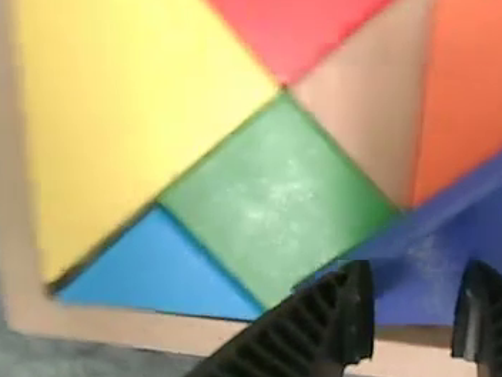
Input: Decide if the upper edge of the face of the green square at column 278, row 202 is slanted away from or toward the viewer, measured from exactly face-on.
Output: toward
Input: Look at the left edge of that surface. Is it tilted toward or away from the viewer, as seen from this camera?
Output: away
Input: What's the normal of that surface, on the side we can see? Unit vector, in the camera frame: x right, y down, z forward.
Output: (-0.33, 0.38, -0.87)
